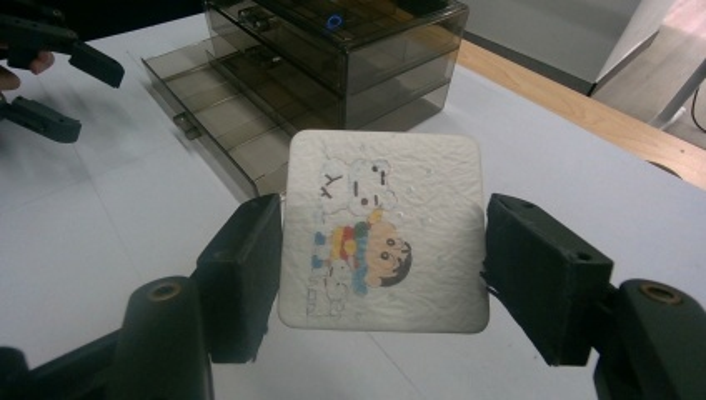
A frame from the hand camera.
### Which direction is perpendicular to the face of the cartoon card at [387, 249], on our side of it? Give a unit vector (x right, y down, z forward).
x=0.05, y=-0.29, z=-0.96

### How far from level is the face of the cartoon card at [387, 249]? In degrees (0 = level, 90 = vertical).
24°

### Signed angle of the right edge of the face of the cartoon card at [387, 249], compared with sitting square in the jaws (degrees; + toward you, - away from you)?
-2

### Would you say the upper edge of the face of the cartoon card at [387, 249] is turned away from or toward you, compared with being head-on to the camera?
away

